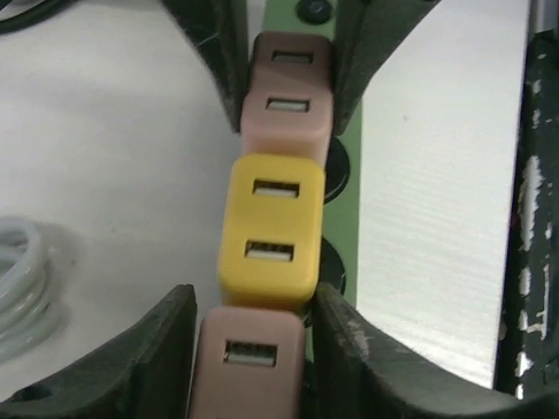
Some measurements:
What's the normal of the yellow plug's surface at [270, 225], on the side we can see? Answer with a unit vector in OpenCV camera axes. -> (0.03, -0.42, -0.91)
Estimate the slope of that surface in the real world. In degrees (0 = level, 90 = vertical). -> 1 deg
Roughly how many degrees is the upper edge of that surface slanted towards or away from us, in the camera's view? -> 23 deg away
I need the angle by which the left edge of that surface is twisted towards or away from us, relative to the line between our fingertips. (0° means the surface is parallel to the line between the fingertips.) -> 0 deg
